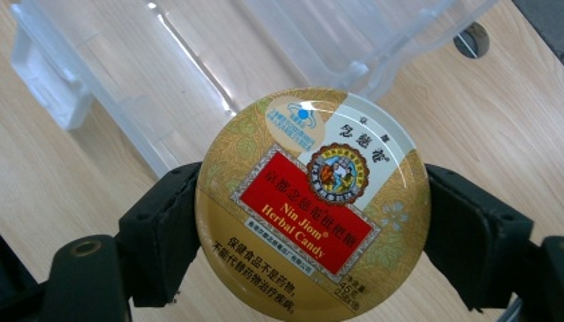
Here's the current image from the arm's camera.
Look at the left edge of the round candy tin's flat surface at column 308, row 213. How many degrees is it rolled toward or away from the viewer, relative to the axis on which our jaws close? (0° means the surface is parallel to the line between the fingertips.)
0 deg
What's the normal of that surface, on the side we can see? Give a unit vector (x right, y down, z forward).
(0.00, 0.00, -1.00)
